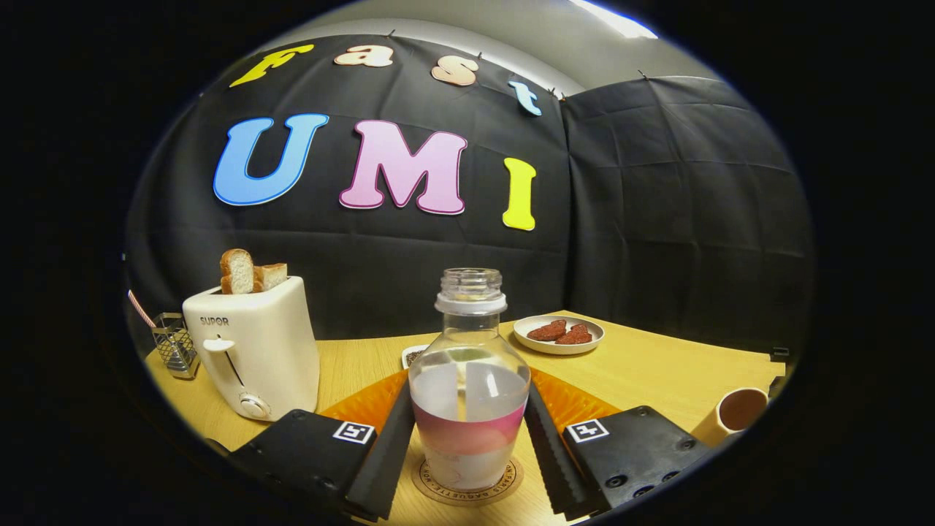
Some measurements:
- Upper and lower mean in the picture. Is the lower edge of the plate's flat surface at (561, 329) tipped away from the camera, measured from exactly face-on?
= No.
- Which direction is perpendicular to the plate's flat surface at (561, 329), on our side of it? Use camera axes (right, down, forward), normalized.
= (-0.02, -0.99, -0.11)
